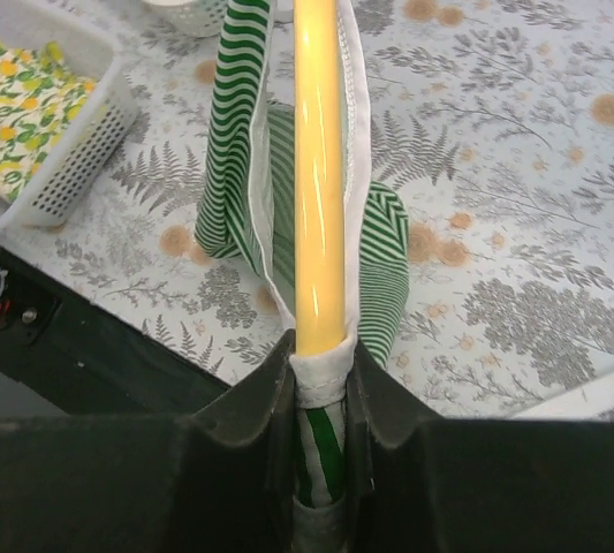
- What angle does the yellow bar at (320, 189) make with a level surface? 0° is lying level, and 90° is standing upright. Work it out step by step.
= Ends: upper (316, 0); lower (323, 354)
Axis, lower to upper (right, down, forward): x=-0.02, y=-0.99, z=0.12
Up: x=-0.21, y=-0.23, z=-0.95
Result: 7°
